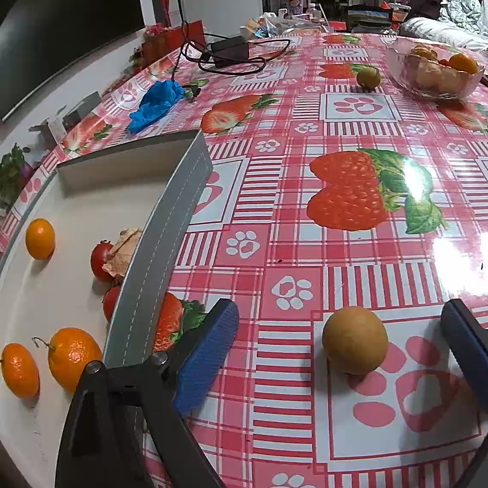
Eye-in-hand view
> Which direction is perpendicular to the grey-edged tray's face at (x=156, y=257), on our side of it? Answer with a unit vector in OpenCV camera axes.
x=0.96, y=0.02, z=-0.27
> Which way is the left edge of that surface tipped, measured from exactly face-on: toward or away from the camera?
toward
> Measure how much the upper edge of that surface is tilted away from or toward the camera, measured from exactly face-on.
toward by 5 deg
